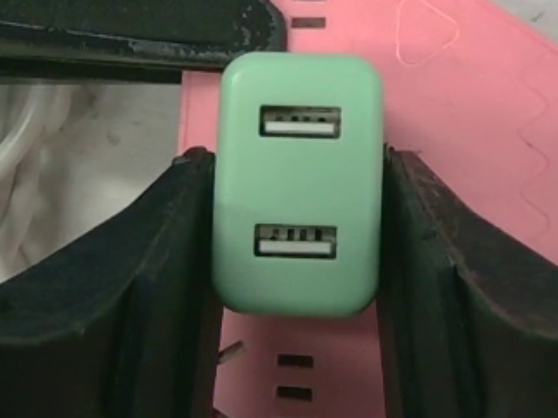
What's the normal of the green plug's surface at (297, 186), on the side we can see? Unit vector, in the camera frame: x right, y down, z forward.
[-0.10, 0.06, -0.99]
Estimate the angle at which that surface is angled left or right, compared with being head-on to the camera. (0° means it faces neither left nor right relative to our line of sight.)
4 degrees left
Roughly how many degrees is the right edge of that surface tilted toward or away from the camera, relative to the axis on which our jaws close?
4 degrees toward
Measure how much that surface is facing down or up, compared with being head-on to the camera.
2 degrees down
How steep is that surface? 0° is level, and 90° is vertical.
10 degrees
